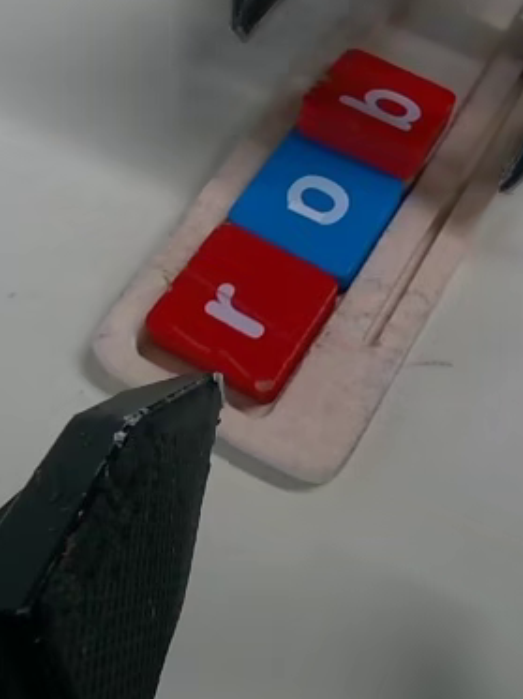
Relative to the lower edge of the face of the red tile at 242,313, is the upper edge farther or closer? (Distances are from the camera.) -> farther
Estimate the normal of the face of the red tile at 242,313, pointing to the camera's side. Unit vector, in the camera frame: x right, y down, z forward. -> x=-0.03, y=-0.37, z=-0.93
